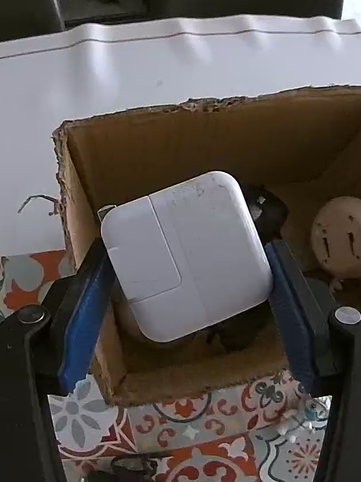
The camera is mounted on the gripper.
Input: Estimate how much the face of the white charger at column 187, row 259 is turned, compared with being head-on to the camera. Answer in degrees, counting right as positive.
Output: 3
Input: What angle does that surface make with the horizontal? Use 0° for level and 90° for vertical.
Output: 24 deg
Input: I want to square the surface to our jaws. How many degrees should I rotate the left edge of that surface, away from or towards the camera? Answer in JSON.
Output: {"turn": "away", "degrees": 3}
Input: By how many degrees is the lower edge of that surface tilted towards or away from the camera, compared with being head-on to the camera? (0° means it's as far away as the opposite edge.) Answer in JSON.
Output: {"direction": "away", "degrees": 9}
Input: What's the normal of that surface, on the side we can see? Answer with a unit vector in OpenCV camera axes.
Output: x=0.04, y=0.11, z=-0.99
